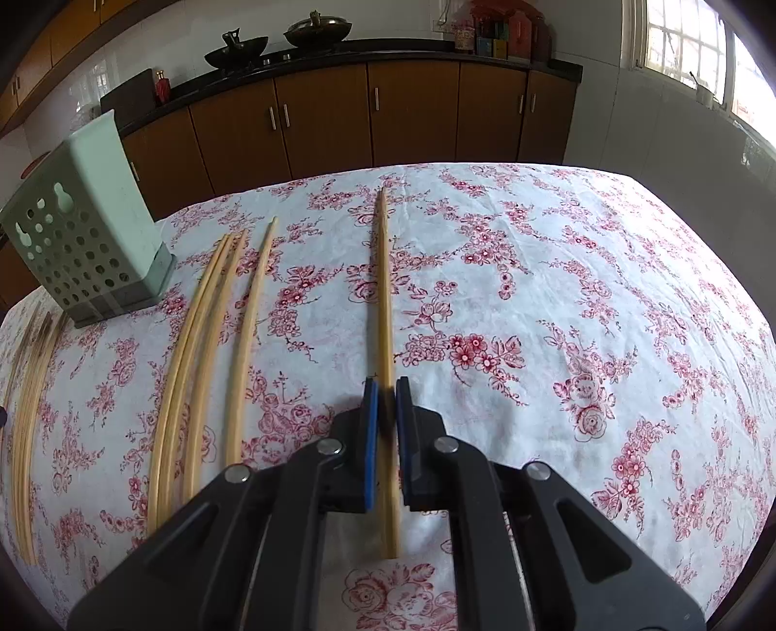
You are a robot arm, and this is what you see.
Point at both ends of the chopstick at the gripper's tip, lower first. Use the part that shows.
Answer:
(391, 558) and (382, 187)
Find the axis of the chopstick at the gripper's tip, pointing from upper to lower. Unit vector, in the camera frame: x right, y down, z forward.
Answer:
[0.02, 0.76, -0.65]
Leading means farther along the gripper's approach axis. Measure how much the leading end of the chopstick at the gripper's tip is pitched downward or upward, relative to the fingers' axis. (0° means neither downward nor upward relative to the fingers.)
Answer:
35 deg upward
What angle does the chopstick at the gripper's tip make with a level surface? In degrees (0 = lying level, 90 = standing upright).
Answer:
0 deg
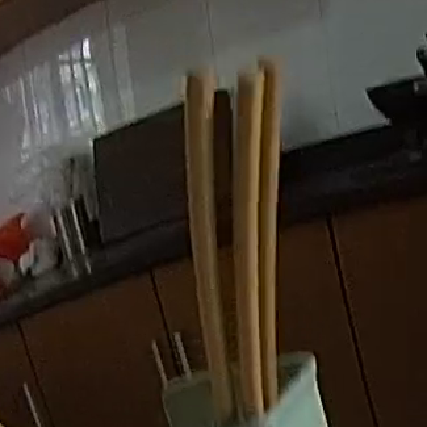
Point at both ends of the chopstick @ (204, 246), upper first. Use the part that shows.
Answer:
(198, 70) and (226, 422)
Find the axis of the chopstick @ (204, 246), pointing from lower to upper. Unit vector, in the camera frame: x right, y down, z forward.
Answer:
[-0.10, -0.84, -0.53]
